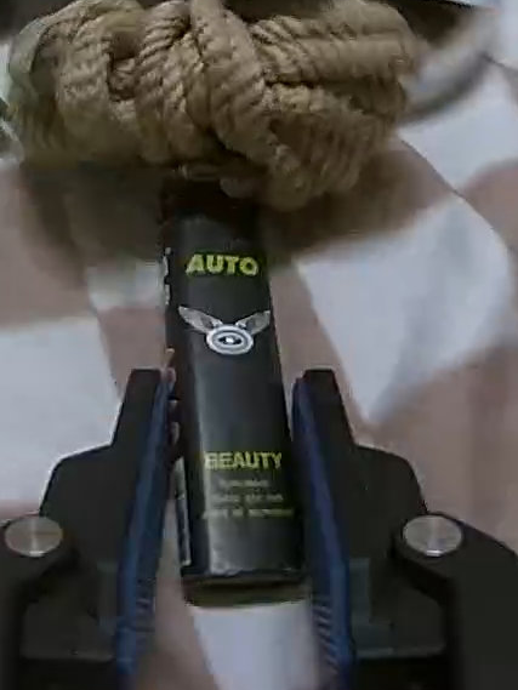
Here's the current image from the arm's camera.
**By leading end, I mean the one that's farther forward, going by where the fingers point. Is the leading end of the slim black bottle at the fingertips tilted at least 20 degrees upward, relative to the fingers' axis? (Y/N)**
Y

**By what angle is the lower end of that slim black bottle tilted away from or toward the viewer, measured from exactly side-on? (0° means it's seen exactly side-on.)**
toward the viewer by 21 degrees

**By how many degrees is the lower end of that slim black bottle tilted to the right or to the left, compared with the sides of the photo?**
to the right by 6 degrees

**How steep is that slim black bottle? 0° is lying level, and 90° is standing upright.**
2 degrees

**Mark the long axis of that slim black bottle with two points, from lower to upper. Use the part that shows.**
column 251, row 605 and column 204, row 177

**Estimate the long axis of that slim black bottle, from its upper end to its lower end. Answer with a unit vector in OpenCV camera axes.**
x=0.12, y=0.91, z=-0.39

